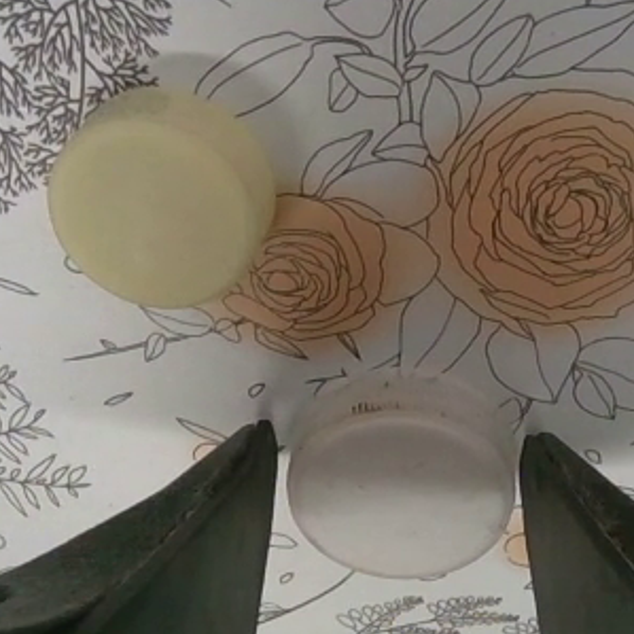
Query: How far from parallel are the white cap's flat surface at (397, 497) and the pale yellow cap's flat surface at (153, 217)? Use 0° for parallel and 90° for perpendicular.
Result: 1 degree
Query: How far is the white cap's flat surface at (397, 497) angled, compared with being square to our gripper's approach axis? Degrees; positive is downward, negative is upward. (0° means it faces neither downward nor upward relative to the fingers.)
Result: -18
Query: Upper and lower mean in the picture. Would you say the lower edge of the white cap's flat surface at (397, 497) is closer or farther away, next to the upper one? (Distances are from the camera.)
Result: Farther away
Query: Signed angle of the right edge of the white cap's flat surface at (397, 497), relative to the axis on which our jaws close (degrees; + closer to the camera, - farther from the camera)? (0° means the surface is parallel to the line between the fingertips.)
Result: 0
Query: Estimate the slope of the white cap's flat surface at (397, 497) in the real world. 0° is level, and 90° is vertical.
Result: 3 degrees
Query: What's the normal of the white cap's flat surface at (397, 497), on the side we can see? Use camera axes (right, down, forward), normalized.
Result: x=-0.09, y=0.51, z=-0.86
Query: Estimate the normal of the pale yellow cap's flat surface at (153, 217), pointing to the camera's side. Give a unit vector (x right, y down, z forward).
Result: x=-0.08, y=0.52, z=-0.85
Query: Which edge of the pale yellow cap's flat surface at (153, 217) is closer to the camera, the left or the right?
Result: The right edge
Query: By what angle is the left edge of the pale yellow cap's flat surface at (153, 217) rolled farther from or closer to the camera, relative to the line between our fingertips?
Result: Closer to the camera by 1 degree
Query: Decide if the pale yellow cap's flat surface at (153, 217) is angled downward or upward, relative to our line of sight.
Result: Downward
